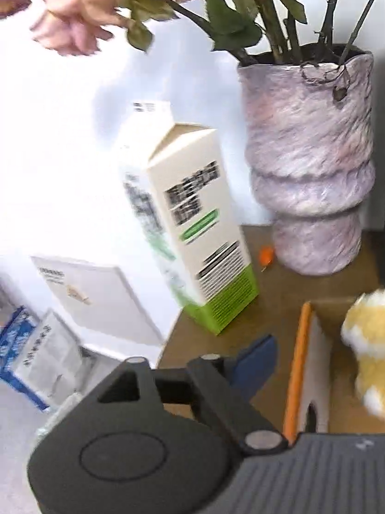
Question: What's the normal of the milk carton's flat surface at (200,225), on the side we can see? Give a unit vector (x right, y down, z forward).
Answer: [0.57, 0.35, -0.74]

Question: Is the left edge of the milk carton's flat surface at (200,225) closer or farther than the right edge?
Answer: Closer.

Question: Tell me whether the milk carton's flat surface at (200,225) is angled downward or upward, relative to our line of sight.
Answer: Downward.

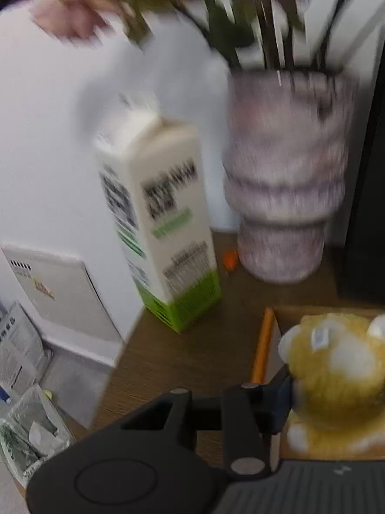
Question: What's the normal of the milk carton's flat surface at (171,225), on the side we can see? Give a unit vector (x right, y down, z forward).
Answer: [0.62, 0.39, -0.68]

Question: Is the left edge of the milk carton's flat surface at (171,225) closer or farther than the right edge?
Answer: Closer.

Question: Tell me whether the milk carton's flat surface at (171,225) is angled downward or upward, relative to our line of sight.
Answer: Downward.

